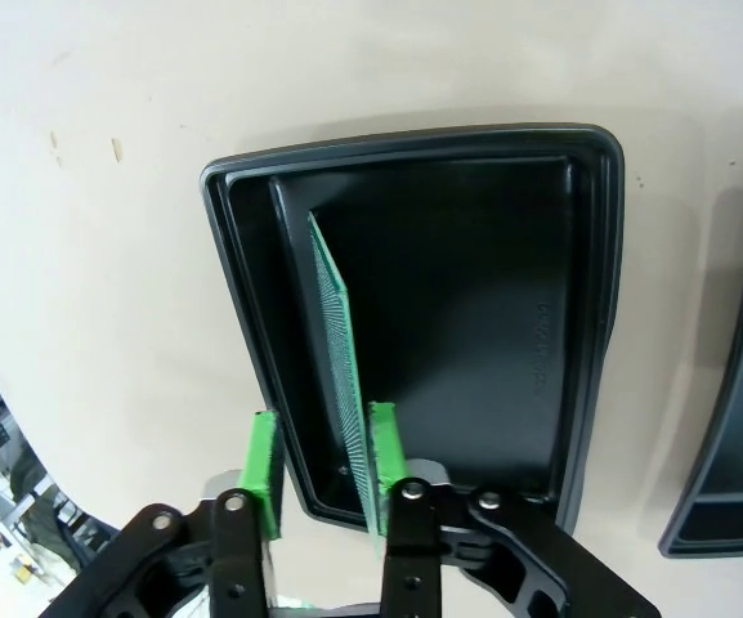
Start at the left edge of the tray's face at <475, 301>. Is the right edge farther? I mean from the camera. nope
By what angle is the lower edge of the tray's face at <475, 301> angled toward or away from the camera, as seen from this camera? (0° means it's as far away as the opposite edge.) 28° away
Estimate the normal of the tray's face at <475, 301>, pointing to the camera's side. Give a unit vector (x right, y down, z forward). [-0.33, 0.47, -0.82]
